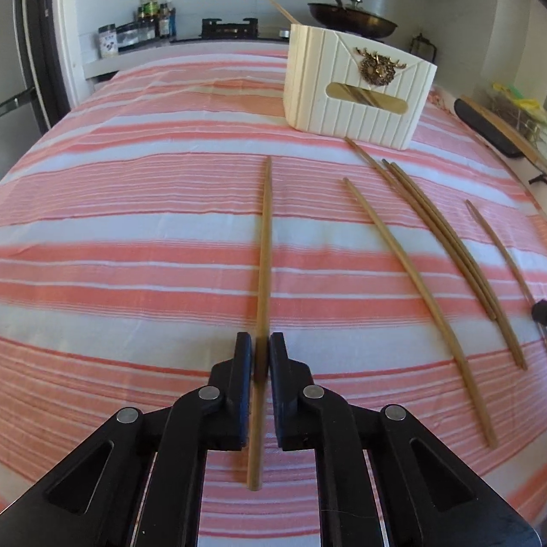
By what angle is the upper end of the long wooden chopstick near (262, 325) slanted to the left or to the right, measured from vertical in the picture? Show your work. Ends: upper (269, 156); lower (253, 490)
Result: to the right by 3 degrees
